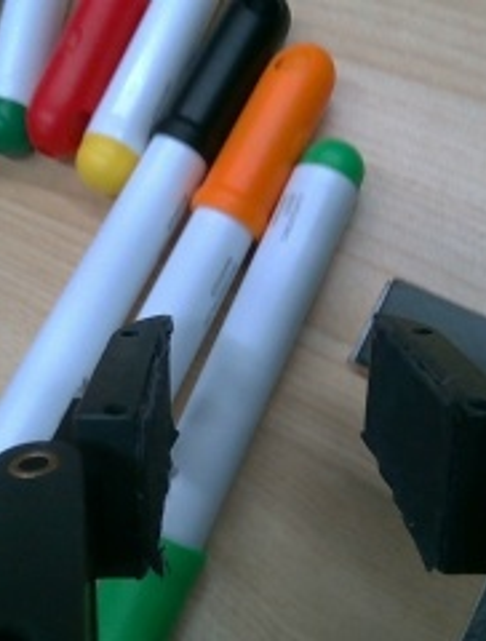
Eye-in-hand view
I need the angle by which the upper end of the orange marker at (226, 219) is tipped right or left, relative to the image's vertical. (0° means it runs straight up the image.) 26° right
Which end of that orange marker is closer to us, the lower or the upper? lower
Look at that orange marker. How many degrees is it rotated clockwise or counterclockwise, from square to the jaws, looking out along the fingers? 27° clockwise
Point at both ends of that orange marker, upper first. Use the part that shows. (311, 44) and (148, 379)
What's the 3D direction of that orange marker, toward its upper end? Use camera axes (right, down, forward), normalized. [0.42, -0.90, 0.14]
